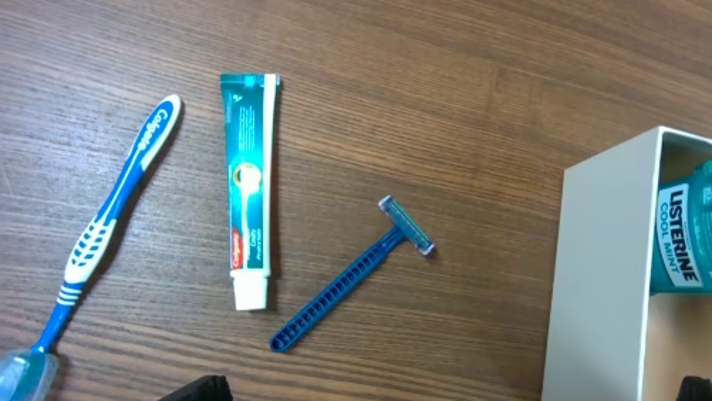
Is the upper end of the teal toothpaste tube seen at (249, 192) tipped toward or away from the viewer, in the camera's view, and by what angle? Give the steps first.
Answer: Ends: upper (249, 71); lower (250, 309)
Axis, lower to upper (right, down, forward): [-0.04, -0.96, 0.28]
Result: away from the viewer by 18 degrees
